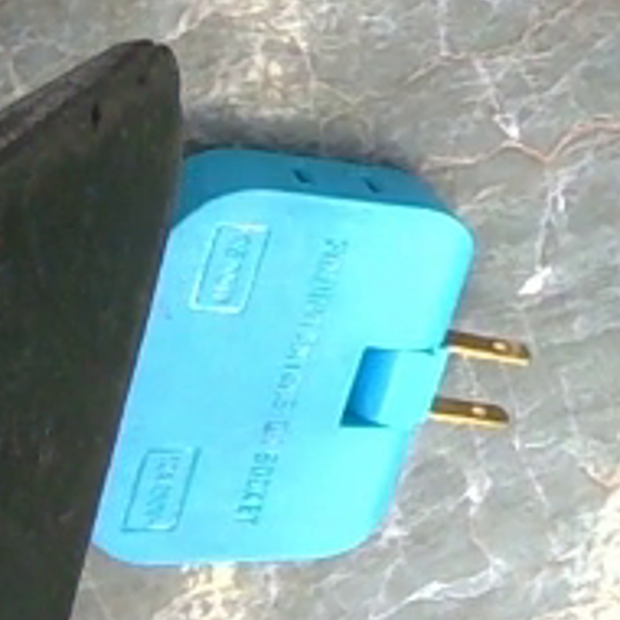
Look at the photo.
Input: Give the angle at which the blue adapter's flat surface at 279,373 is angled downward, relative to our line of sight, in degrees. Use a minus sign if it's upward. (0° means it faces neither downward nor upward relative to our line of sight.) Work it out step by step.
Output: Normal (right, down, forward): x=0.33, y=0.49, z=-0.81
Result: 33
